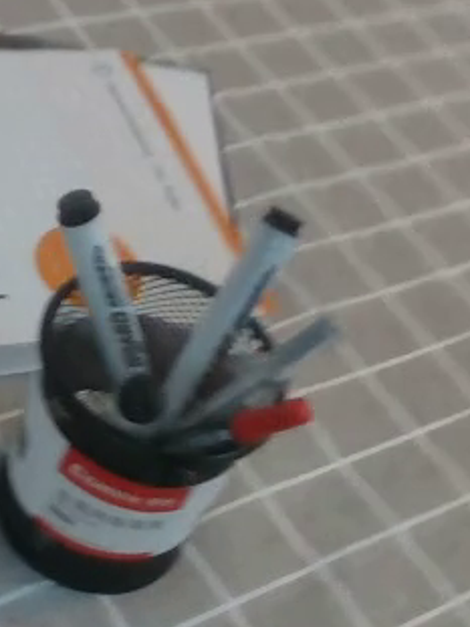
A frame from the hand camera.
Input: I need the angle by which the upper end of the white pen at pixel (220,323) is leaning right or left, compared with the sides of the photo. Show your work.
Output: Ends: upper (291,215); lower (153,425)
Result: 33° right.
